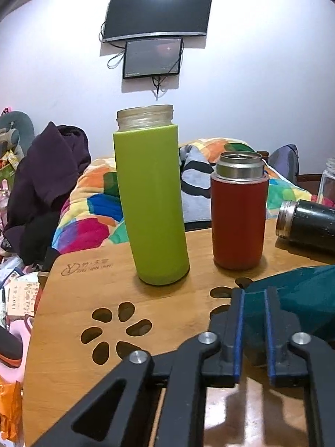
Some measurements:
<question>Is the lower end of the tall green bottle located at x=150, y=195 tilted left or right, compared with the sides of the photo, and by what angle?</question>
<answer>Right by 8 degrees</answer>
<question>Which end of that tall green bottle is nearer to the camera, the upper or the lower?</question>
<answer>The upper end</answer>
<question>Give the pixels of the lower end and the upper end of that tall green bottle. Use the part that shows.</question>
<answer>x=168, y=283 and x=143, y=106</answer>
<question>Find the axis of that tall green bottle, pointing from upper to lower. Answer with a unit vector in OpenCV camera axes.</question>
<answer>x=0.14, y=0.88, z=0.46</answer>
